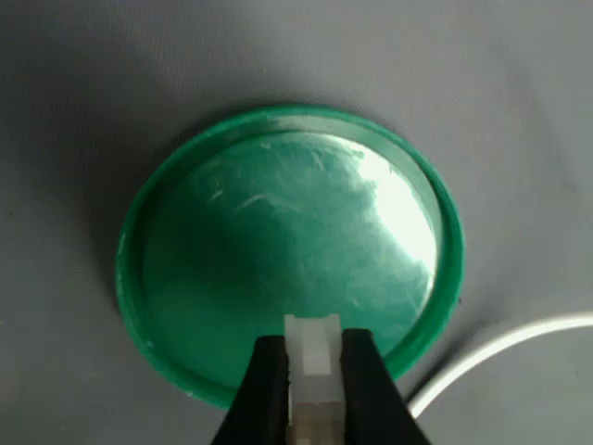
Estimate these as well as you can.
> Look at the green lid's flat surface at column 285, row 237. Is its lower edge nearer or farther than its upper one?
Farther.
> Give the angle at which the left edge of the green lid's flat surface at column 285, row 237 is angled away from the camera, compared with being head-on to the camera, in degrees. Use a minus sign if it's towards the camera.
-1
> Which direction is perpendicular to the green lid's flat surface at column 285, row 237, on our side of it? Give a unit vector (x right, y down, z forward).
x=0.03, y=0.40, z=-0.92
